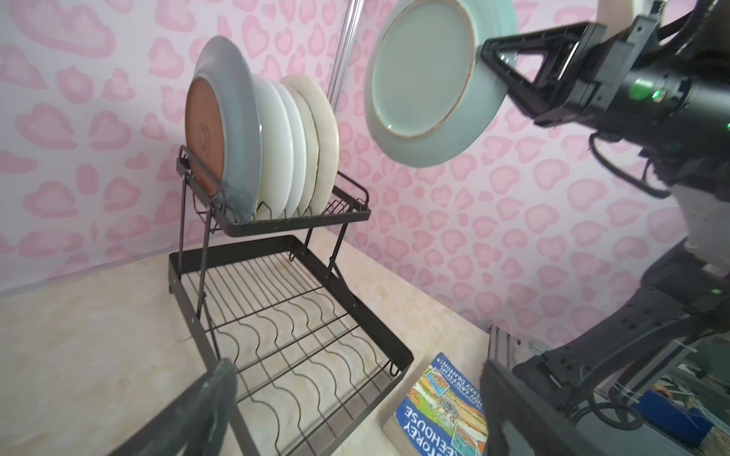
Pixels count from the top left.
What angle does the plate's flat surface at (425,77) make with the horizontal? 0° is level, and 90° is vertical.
89°
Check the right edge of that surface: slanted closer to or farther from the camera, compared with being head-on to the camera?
closer to the camera
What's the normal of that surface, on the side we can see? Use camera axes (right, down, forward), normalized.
x=-0.68, y=0.12, z=-0.73
